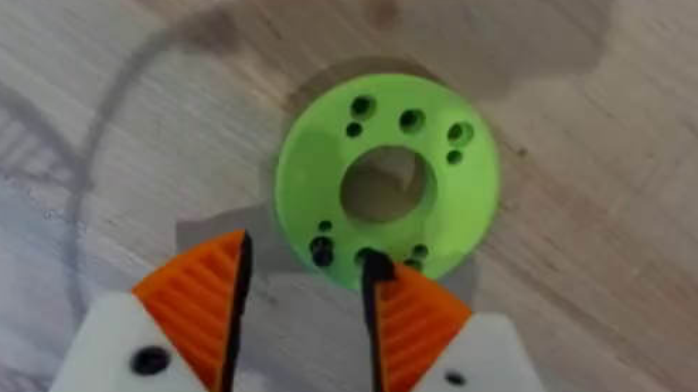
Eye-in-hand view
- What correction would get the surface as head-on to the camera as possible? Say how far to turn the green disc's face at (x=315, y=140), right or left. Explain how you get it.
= Normal (right, down, forward): x=0.10, y=0.27, z=-0.96
Result: Turn it left by 2 degrees.
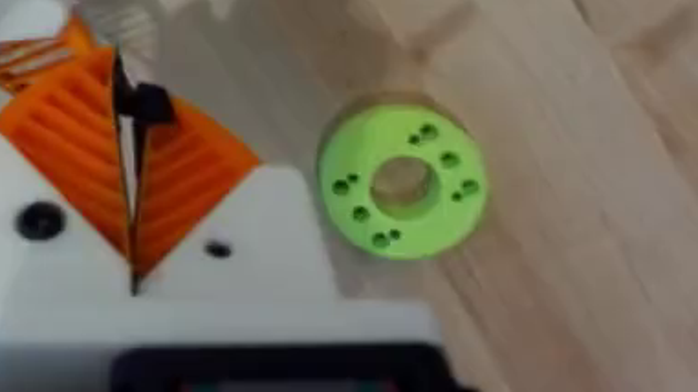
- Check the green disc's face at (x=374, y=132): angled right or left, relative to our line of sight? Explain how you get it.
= Normal (right, down, forward): x=0.12, y=0.35, z=-0.93
Result: Right.
